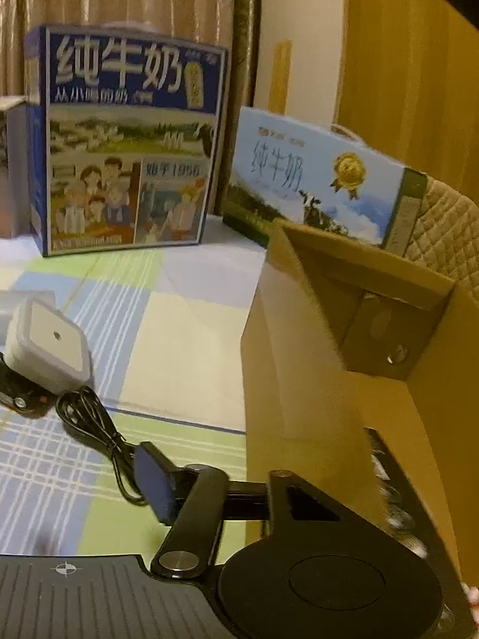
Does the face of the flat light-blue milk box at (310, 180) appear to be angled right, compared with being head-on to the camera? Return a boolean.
false
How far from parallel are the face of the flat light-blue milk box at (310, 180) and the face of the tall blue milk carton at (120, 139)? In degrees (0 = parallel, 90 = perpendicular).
80 degrees
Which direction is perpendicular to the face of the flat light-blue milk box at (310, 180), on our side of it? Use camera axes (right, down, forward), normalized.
[-0.68, 0.20, -0.71]
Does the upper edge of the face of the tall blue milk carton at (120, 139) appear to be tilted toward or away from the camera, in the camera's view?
toward
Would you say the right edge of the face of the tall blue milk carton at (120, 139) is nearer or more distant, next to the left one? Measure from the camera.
more distant
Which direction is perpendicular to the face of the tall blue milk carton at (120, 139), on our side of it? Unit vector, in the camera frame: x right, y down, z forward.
[0.55, 0.58, -0.60]
